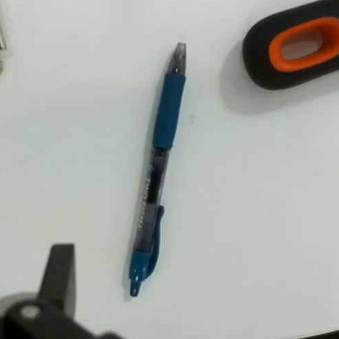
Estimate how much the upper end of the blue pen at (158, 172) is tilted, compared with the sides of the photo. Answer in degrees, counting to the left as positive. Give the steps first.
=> Ends: upper (179, 42); lower (137, 297)
Result: -9
